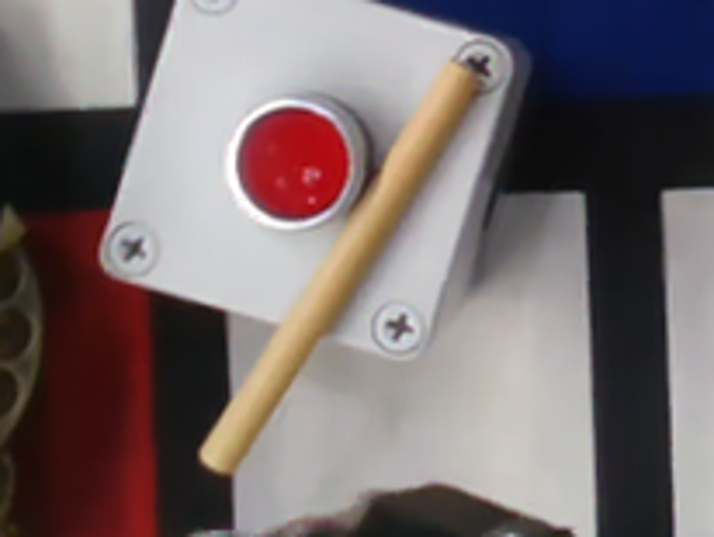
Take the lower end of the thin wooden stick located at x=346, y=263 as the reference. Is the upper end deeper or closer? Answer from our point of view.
Closer.
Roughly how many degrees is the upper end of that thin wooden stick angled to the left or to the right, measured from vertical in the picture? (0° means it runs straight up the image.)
Right by 33 deg.
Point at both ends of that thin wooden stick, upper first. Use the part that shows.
x=470, y=71 and x=212, y=469
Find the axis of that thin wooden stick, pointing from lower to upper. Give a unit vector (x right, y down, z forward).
x=0.52, y=-0.82, z=-0.23
